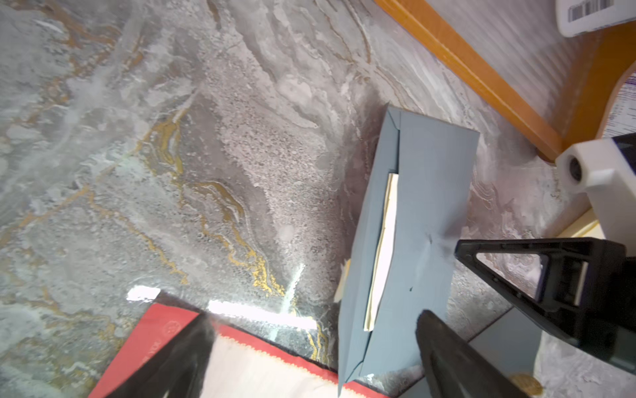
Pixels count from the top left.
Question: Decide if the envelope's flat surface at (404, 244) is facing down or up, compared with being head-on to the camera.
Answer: down

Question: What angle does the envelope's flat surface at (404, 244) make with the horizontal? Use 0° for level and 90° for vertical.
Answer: 1 degree

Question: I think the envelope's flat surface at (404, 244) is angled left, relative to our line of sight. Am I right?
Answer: no

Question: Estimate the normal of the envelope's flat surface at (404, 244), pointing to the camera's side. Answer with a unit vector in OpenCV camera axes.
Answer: [0.36, 0.16, -0.92]

